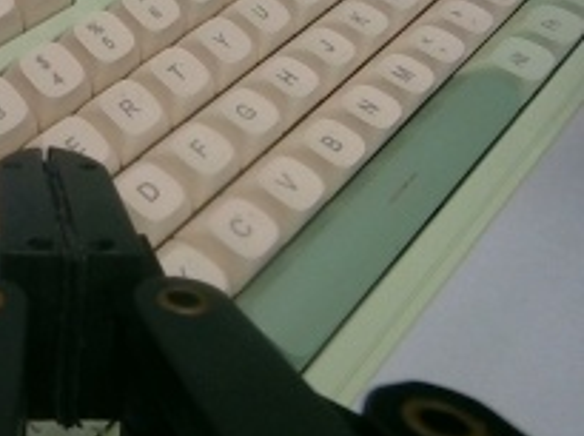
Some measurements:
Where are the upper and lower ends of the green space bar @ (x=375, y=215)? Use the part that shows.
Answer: (x=503, y=72) and (x=264, y=339)
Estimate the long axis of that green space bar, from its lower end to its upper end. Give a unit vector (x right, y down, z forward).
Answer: (0.50, -0.56, 0.66)
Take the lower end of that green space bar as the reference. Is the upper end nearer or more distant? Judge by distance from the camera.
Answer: more distant
